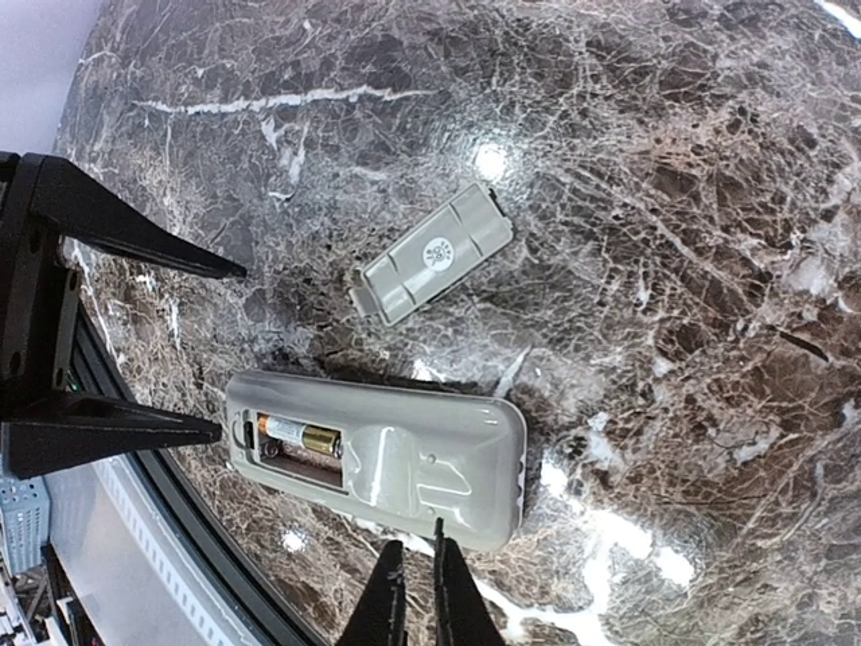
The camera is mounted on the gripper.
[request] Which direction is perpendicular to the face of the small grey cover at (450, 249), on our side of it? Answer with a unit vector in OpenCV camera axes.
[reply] x=-0.50, y=0.06, z=-0.86
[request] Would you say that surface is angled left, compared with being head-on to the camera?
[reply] Yes.
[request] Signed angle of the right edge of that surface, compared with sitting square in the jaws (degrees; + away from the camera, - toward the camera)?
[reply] -31
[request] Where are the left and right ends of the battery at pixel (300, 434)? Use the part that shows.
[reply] (256, 421) and (343, 446)
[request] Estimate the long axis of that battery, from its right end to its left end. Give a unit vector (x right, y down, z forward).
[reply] x=-0.85, y=-0.03, z=0.53
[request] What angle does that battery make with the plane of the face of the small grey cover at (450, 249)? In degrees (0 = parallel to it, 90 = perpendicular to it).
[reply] 2 deg.
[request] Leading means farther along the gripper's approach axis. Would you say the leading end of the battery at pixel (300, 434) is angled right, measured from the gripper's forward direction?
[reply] No.
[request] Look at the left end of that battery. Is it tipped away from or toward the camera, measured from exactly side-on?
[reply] Away from the camera.
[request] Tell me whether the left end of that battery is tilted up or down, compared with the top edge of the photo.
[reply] Up.
